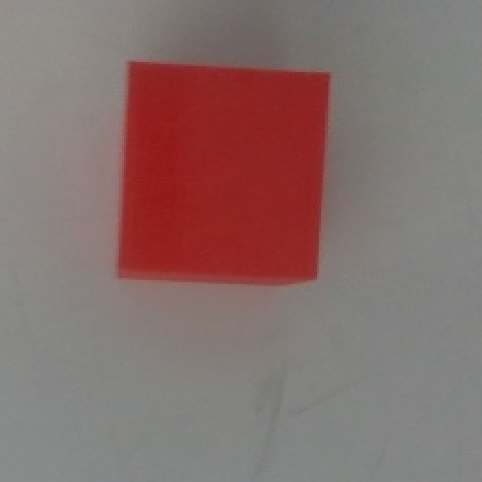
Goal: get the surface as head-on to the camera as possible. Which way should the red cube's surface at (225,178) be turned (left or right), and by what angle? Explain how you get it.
Normal (right, down, forward): (0.14, 0.10, -0.99)
Result: turn it 7° left
